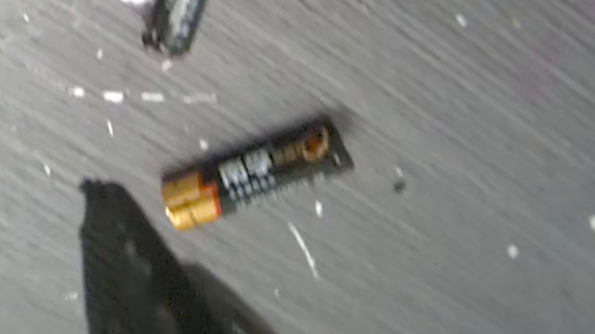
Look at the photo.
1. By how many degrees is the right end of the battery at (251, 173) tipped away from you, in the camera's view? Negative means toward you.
-3
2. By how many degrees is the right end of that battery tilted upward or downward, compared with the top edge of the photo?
upward by 23°
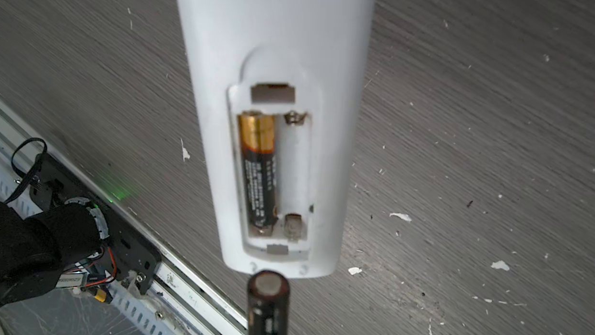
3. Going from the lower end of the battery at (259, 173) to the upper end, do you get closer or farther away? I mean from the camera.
closer
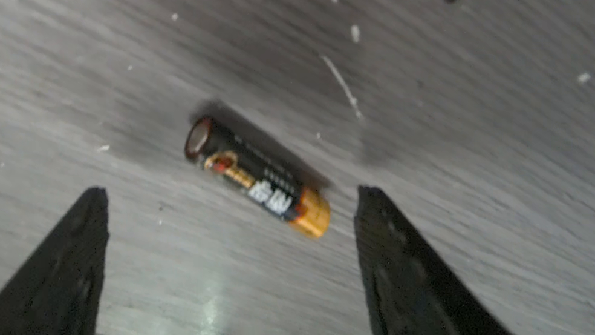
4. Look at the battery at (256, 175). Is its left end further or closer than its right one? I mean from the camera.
closer
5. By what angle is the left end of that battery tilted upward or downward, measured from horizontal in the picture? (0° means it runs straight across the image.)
upward by 36°
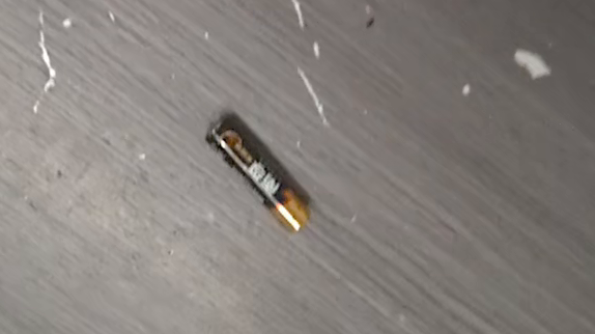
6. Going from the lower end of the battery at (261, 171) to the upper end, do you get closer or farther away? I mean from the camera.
closer
